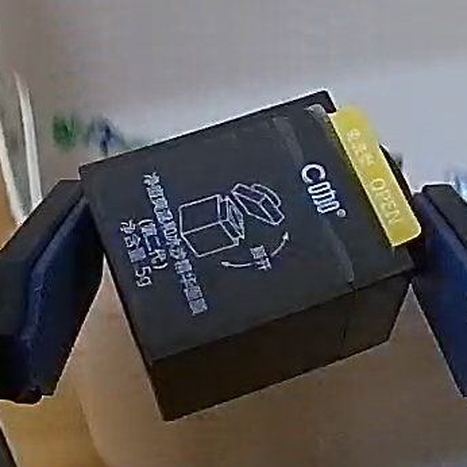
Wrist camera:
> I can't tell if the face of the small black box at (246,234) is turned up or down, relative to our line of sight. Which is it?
Up.
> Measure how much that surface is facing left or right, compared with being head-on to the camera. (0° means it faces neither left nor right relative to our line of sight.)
2° left.
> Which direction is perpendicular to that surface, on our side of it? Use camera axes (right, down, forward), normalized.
(-0.04, -0.43, -0.90)
